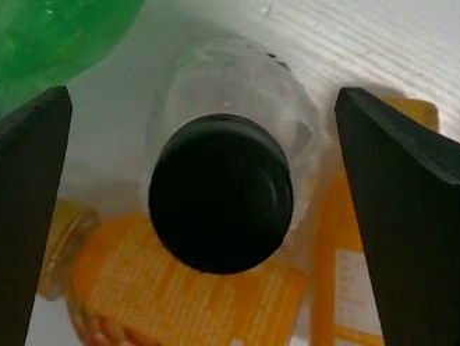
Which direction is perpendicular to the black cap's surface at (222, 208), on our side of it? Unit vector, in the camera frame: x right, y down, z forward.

[0.01, 0.20, -0.98]

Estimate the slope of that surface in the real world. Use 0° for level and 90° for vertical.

3°

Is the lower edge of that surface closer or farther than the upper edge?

Farther

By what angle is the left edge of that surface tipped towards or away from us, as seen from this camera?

0°

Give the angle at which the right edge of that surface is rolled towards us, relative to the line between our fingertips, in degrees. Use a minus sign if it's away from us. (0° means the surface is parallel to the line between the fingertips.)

2

